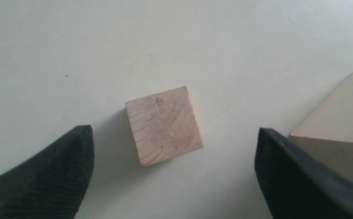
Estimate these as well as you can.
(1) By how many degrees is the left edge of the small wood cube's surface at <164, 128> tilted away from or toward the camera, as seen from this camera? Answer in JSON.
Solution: {"direction": "toward", "degrees": 5}
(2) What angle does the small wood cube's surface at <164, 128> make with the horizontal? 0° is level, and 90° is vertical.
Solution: 1°
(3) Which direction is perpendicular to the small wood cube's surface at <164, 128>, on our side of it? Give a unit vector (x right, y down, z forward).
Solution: x=0.13, y=-0.06, z=-0.99
